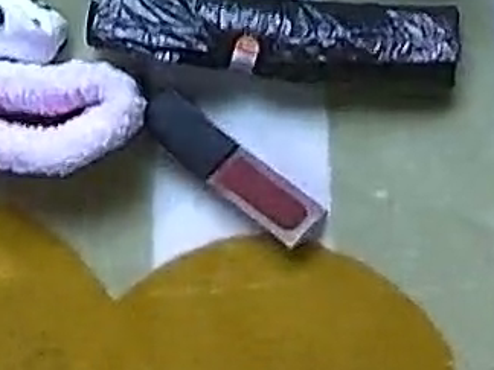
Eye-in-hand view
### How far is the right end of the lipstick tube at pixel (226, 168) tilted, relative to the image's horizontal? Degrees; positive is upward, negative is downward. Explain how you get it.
Ends: right (317, 237); left (138, 94)
Result: -39

